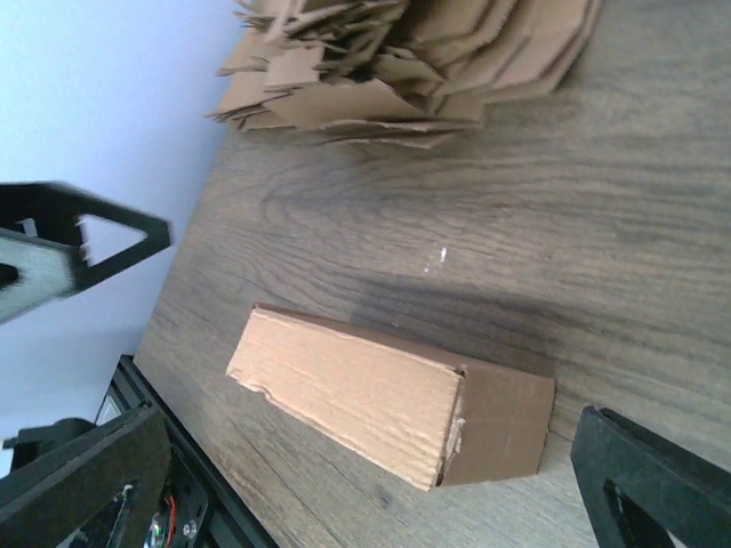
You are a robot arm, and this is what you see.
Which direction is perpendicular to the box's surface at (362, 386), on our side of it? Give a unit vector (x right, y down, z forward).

[-0.66, -0.33, -0.67]

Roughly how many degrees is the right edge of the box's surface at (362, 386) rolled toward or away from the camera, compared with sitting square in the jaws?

toward by 41°

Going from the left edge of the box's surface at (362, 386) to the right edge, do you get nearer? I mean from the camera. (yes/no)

yes

